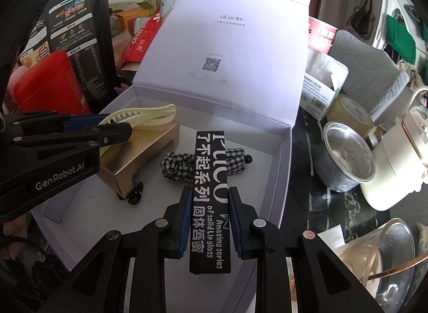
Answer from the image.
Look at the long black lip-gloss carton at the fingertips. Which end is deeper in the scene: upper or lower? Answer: The upper end
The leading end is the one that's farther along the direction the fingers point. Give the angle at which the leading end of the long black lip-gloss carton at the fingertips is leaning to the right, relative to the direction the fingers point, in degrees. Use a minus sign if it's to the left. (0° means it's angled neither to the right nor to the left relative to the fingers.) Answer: 0
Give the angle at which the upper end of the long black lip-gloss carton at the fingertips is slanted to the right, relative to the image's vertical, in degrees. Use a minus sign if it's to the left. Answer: 0
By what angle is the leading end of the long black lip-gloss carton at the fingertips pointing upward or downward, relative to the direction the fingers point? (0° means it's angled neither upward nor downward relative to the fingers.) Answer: Upward by 34°
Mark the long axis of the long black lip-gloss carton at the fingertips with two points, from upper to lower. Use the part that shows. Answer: (210,131) and (209,274)
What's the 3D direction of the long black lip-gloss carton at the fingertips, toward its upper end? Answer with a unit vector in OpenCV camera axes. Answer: x=-0.01, y=-0.79, z=0.62
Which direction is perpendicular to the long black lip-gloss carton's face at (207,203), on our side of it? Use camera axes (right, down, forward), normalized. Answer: x=0.00, y=-0.61, z=-0.79
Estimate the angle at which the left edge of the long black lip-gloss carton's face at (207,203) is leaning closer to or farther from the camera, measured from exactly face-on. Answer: Farther from the camera by 2°
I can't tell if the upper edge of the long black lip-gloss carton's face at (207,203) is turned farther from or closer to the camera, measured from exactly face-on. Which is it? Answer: Farther from the camera
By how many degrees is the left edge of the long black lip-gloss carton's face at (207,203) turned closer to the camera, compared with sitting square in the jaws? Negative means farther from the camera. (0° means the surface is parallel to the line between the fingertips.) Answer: -1
